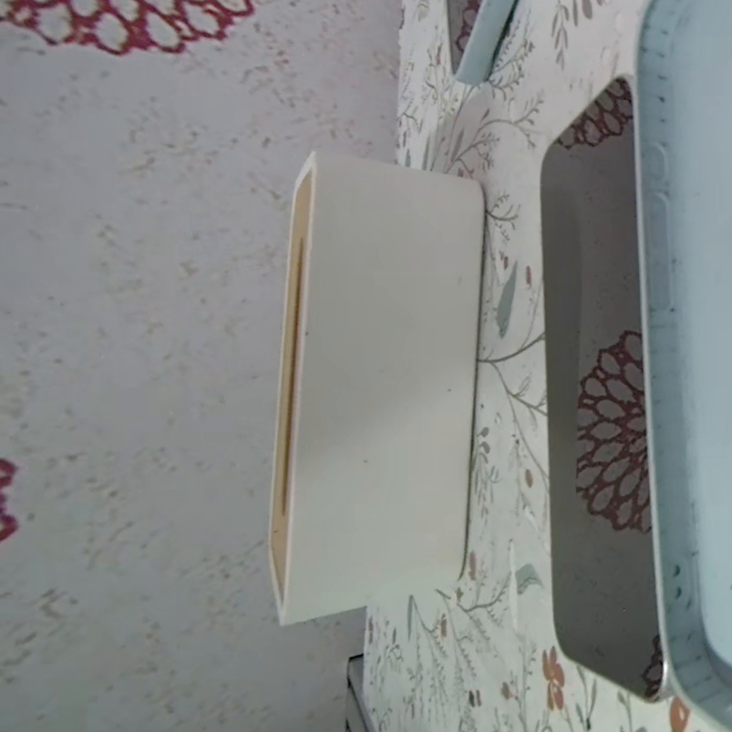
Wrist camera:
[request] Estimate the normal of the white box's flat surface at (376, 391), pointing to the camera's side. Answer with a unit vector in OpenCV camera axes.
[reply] (0.14, 0.08, -0.99)
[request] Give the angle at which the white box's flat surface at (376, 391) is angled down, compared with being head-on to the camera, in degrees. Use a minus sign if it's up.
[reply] 6
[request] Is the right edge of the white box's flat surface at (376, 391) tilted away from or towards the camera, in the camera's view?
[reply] Away from the camera.
